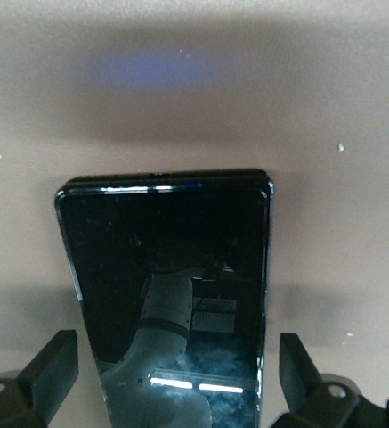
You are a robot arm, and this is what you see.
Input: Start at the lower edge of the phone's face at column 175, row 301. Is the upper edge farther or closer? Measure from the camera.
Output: Closer.
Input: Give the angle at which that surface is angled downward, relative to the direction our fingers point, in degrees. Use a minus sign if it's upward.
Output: 19
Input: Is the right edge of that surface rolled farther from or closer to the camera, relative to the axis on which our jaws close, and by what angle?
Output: 1° closer.
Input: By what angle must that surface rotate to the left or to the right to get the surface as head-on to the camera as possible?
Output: Turn it 5° right.
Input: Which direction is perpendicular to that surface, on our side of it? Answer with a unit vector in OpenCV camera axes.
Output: [-0.03, 0.44, -0.90]
